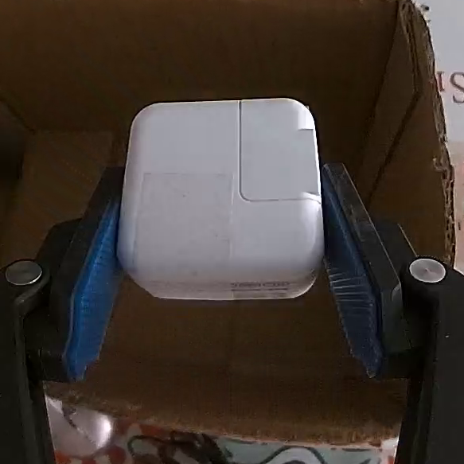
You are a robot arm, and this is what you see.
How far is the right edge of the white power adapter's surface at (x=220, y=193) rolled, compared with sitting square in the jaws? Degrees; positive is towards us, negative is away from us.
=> 3
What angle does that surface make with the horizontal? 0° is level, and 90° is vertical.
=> 6°
